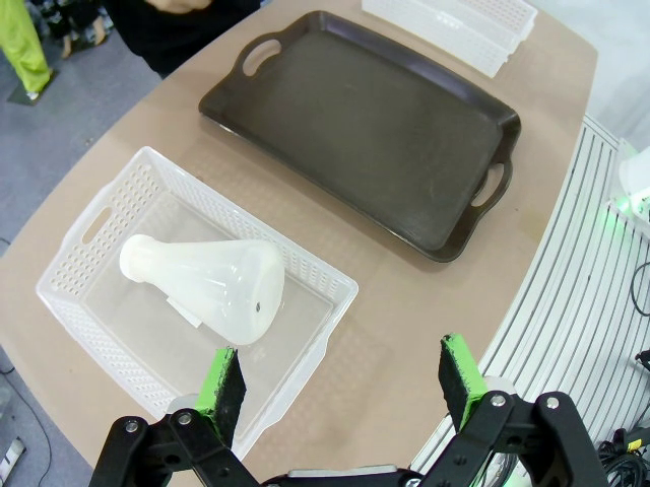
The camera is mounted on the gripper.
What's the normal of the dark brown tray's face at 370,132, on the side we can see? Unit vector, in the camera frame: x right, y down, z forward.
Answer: x=0.03, y=-0.33, z=-0.94
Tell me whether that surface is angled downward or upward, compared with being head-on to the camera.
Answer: Upward.
